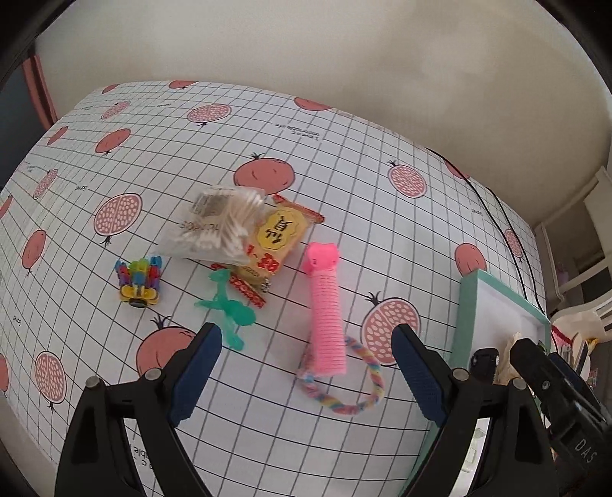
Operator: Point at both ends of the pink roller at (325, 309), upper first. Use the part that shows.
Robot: (320, 241) and (330, 376)
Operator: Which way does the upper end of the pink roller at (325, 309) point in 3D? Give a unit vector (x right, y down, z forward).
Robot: (-0.04, -0.83, 0.56)
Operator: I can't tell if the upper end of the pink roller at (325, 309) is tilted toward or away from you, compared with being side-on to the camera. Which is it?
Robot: away
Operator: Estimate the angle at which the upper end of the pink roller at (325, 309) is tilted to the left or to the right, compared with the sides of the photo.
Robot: 4 degrees left
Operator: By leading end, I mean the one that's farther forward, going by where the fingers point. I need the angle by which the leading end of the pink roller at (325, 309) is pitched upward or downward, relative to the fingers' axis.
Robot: 44 degrees up
